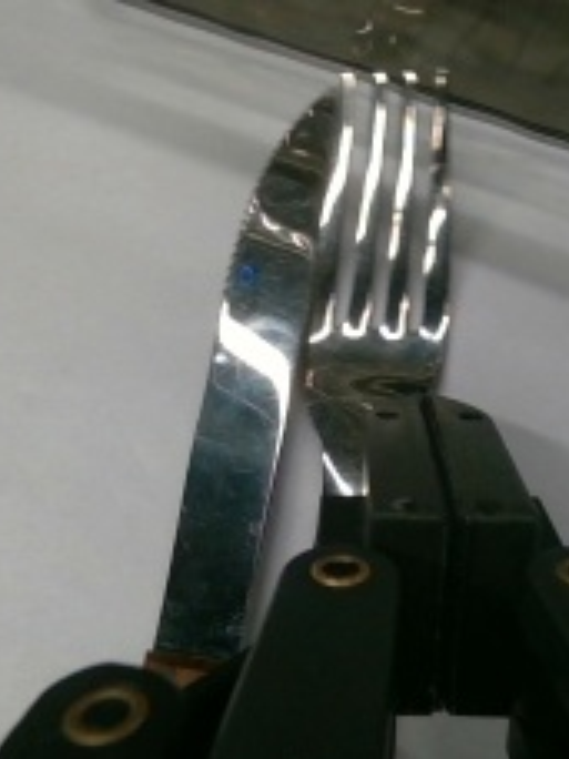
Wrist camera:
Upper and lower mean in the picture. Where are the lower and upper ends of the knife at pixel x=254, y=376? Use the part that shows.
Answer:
x=186, y=681 and x=323, y=70
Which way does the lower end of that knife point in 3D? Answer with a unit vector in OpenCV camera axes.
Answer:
[-0.19, 0.92, -0.34]
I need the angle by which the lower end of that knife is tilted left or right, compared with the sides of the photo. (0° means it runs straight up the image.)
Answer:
13° left
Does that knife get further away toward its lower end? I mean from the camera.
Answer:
No
